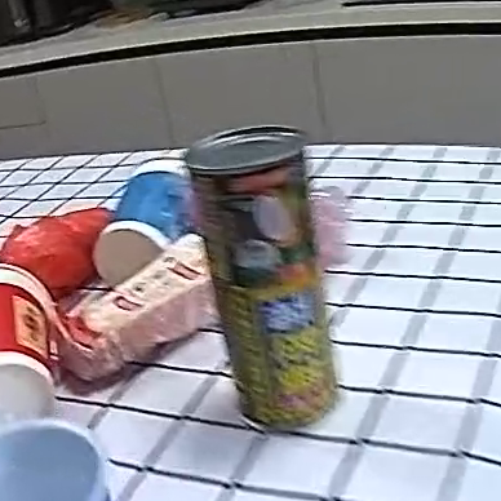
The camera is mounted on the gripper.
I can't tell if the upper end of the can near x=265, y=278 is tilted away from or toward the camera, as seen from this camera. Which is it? Toward the camera
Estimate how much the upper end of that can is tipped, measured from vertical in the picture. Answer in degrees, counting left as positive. 11
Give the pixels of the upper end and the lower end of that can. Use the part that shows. x=236, y=129 and x=296, y=426
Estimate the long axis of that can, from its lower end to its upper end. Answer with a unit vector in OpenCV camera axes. [-0.19, -0.90, -0.40]
